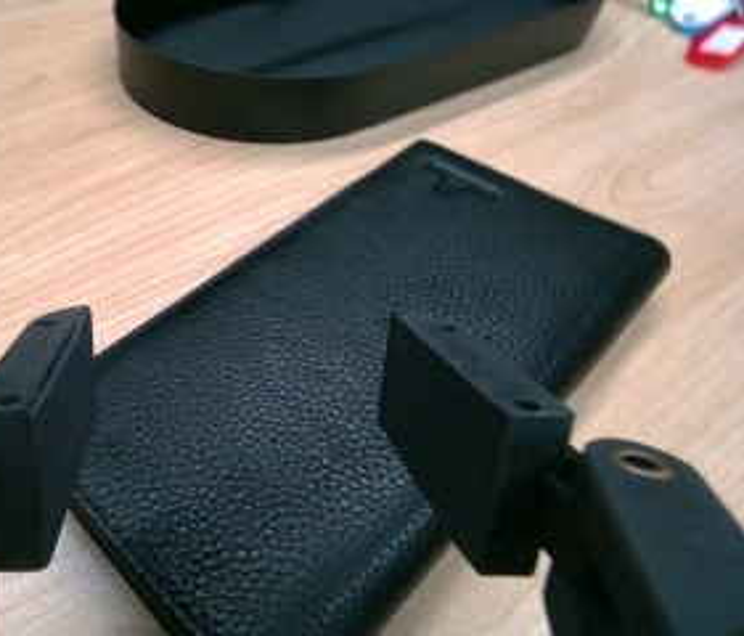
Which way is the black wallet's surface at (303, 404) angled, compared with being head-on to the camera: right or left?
Right.
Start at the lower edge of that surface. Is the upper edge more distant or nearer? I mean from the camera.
More distant.
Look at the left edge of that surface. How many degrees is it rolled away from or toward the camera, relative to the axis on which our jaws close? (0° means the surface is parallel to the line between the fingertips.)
Away by 2°.
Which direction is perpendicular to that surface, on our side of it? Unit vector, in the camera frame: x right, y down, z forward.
x=0.20, y=-0.67, z=-0.72
